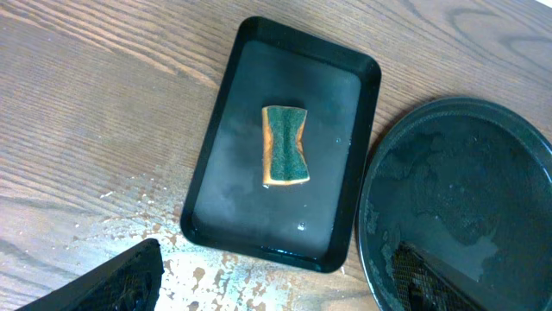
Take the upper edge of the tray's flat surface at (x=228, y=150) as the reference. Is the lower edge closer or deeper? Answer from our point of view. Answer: closer
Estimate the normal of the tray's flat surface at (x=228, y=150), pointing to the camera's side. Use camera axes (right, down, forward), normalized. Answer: (0.18, -0.13, -0.97)
